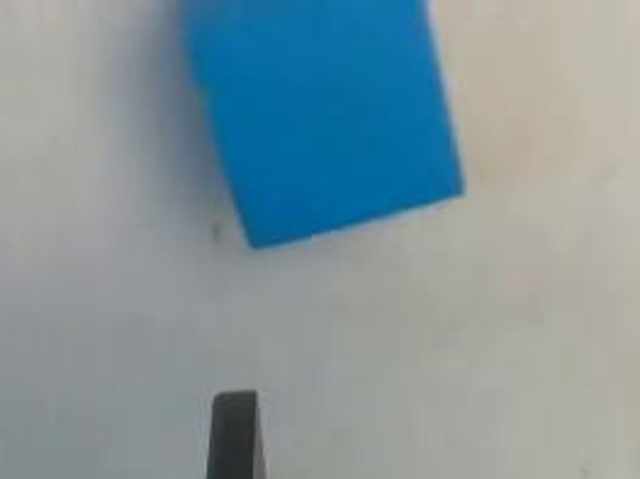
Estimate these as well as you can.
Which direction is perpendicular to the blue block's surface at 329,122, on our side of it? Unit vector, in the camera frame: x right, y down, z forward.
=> (0.03, 0.40, -0.92)
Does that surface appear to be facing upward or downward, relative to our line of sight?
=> down
